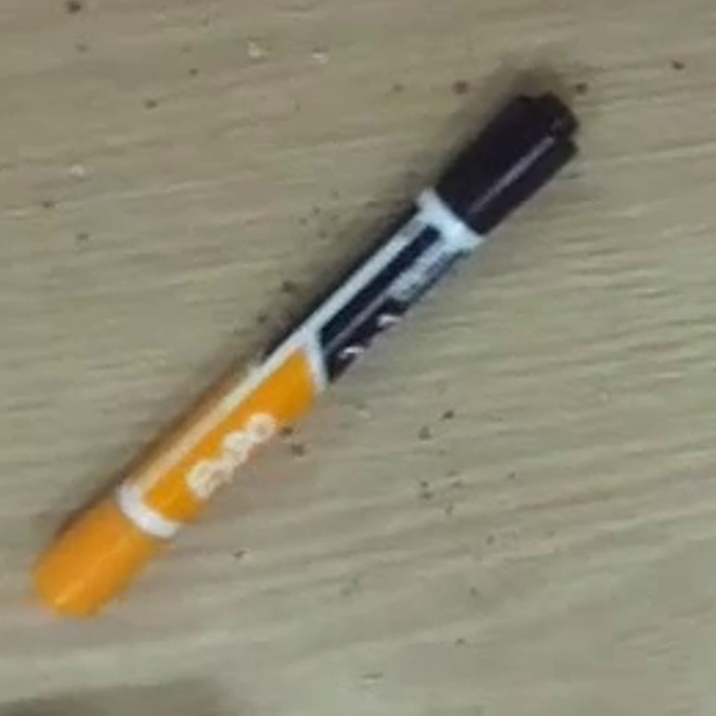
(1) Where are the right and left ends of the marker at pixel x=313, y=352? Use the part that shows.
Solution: x=567, y=107 and x=49, y=606
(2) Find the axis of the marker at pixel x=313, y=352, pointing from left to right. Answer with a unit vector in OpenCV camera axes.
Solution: (0.68, -0.66, -0.32)
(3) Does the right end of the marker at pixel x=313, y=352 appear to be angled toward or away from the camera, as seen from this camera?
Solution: Toward the camera.
